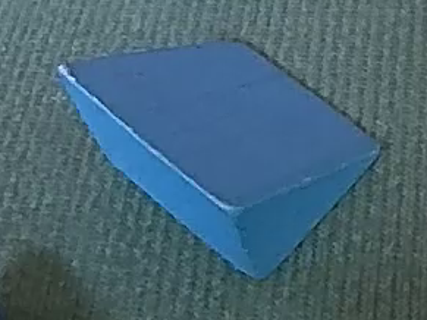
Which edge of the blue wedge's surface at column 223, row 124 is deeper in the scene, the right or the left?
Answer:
Right.
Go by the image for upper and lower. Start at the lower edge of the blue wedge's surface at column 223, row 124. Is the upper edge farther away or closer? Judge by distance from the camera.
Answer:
Farther away.
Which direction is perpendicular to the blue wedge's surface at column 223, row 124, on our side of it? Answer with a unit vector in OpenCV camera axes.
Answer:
x=0.15, y=-0.74, z=-0.65
